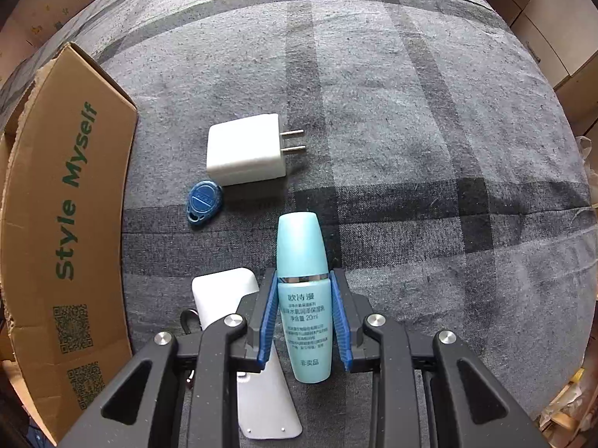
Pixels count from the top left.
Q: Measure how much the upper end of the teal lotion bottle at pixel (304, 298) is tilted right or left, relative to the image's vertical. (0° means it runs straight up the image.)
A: Left by 5 degrees
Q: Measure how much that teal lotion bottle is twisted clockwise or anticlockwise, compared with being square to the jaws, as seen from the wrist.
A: Anticlockwise by 6 degrees
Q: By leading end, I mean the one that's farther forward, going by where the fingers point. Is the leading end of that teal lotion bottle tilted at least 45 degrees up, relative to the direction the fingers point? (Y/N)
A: Y
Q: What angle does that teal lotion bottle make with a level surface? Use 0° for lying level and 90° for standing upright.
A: 3 degrees
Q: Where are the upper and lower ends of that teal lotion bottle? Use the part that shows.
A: (296, 212) and (313, 383)
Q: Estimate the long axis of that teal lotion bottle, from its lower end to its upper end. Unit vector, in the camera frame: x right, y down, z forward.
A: [-0.09, -0.99, 0.09]
